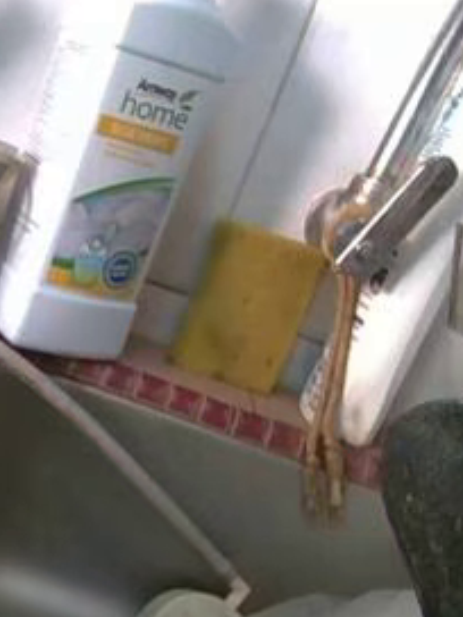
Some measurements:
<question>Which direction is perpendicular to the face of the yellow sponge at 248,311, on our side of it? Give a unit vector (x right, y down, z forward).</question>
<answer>x=0.12, y=0.24, z=-0.96</answer>
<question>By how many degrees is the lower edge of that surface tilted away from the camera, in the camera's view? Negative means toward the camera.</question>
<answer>15</answer>
